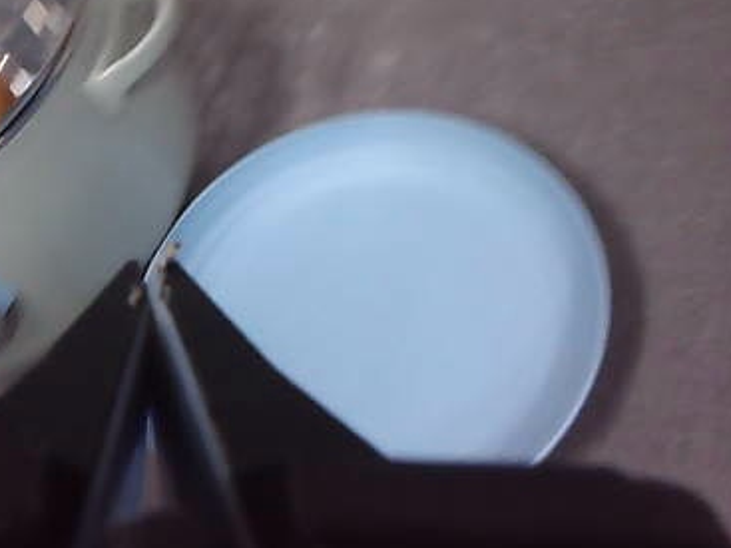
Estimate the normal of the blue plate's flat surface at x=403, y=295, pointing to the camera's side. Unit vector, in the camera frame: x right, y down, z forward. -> (-0.30, -0.50, -0.81)
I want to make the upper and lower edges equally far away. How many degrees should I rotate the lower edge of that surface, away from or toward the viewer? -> turn it away from the viewer by 30°
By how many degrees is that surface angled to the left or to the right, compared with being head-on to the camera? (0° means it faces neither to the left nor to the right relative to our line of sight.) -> left by 18°
